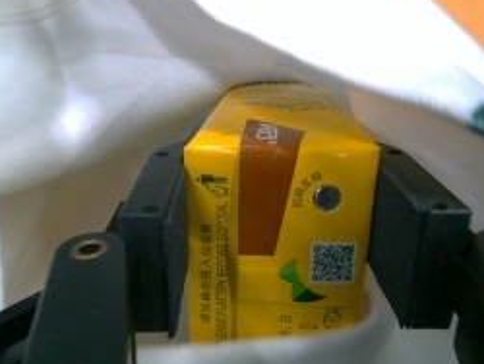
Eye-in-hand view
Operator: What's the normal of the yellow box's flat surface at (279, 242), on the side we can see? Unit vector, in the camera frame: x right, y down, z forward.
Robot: x=-0.01, y=0.34, z=-0.94
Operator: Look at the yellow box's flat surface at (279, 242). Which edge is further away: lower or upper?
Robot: The lower edge
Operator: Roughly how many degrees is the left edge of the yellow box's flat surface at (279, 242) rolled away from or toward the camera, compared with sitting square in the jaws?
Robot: Away from the camera by 2 degrees
